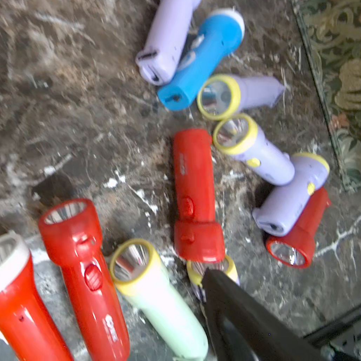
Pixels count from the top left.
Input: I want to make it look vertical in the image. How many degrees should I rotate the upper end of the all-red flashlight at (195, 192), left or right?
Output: turn it 3° right
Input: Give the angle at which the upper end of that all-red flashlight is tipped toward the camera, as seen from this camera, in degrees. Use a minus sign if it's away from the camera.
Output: 0
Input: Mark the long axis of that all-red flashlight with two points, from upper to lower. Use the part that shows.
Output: (192, 128) and (198, 261)
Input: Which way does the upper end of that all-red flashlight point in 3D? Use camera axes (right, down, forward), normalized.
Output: [-0.01, -1.00, 0.05]
